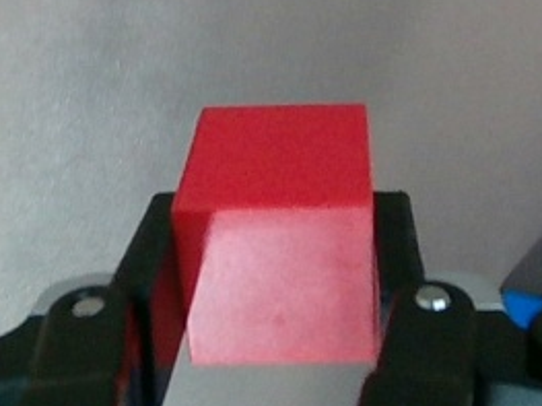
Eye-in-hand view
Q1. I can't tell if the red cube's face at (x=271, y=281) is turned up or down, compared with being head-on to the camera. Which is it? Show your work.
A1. Normal (right, down, forward): (-0.09, 0.48, -0.87)
Result: Down.

